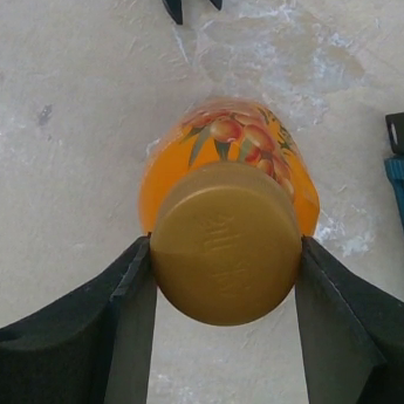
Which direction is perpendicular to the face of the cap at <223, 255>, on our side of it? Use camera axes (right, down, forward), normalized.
[-0.06, 0.24, -0.97]

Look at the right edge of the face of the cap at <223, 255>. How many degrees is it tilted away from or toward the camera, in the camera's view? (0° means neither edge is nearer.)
1° toward

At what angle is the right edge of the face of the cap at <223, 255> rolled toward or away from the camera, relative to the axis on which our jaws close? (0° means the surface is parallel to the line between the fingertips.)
1° toward

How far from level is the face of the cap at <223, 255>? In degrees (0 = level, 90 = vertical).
9°

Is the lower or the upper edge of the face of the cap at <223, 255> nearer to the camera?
upper

